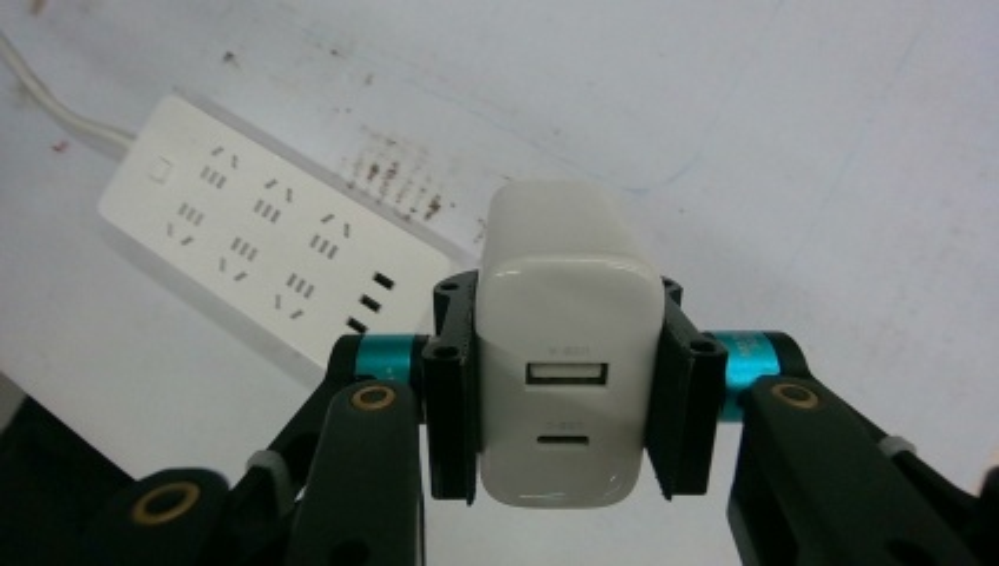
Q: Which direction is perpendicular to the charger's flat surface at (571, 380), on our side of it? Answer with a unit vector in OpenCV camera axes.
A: x=0.01, y=0.36, z=-0.93
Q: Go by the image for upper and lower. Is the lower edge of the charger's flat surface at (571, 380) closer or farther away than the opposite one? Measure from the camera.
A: Farther away
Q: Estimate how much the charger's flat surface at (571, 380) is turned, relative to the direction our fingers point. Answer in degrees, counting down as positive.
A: 3
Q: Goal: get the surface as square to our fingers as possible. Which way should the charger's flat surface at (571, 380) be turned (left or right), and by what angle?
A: 0 degrees
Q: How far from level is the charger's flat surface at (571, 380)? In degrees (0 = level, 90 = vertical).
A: 29 degrees
